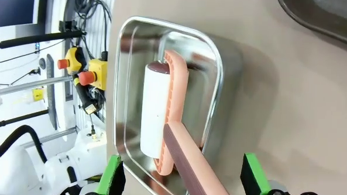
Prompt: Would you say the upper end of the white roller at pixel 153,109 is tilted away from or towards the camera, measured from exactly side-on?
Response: towards the camera

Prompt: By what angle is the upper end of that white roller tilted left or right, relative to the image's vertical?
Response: 4 deg right

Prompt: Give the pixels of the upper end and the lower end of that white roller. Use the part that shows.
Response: 157,62 and 150,158

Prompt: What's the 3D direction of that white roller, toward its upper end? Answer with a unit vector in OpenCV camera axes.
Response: [0.11, -0.93, -0.35]

